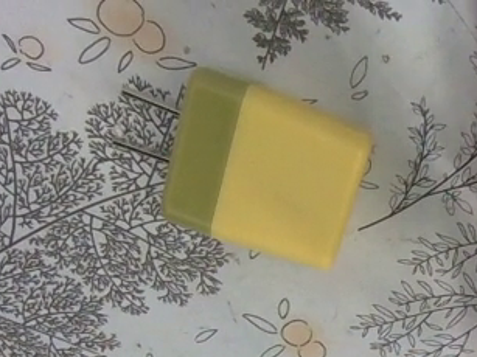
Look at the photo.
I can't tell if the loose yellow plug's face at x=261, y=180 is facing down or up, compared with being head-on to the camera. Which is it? Down
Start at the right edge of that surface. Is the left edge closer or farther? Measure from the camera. Farther
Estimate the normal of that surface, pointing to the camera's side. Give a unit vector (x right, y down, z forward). (-0.20, 0.17, -0.97)
